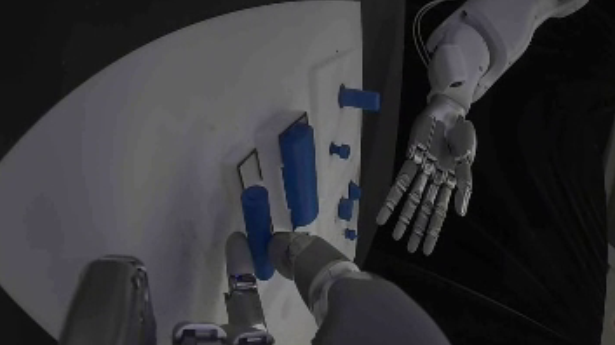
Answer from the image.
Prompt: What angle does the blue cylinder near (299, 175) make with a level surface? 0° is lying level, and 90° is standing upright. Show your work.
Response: Ends: lower (304, 226); upper (295, 123)
Axis, upper to lower (right, down, forward): x=0.07, y=0.89, z=0.45
Up: x=0.87, y=0.15, z=-0.46
Result: 1°

